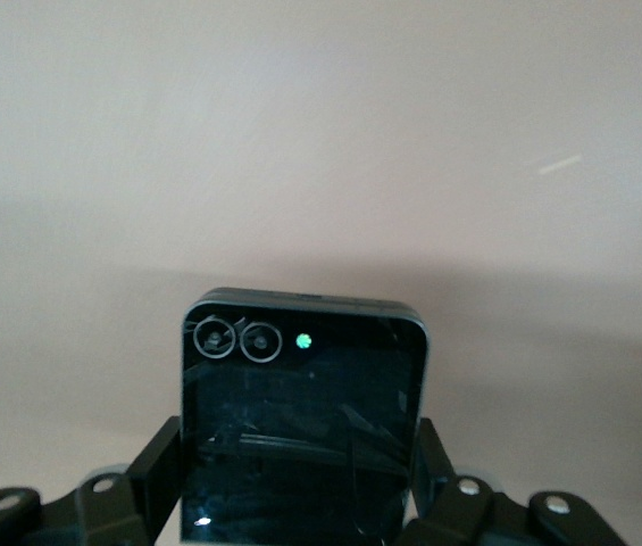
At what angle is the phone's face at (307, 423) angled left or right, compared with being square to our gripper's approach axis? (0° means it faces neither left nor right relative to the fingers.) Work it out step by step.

Normal (right, down, forward): [0.01, 0.17, -0.98]
Fingers: [0.02, -0.11, 0.99]
Result: Right by 1°

